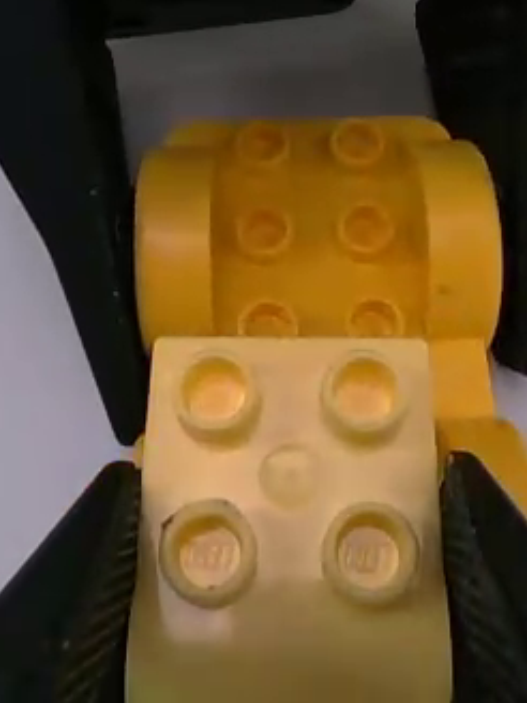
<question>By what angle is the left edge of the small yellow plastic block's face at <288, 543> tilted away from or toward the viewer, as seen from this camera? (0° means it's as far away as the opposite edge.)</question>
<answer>1° away</answer>
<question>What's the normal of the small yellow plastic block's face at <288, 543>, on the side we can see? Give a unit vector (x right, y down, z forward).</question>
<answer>[-0.05, -0.33, -0.94]</answer>
